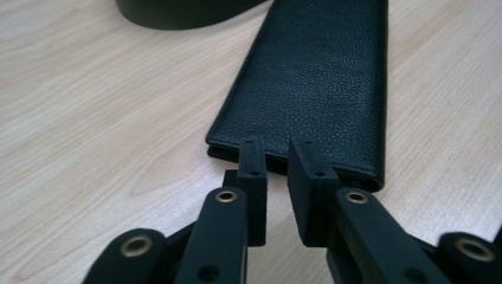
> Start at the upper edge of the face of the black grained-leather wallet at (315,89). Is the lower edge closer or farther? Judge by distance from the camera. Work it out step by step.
Normal (right, down, forward): [-0.08, -0.56, -0.83]
Result: Closer
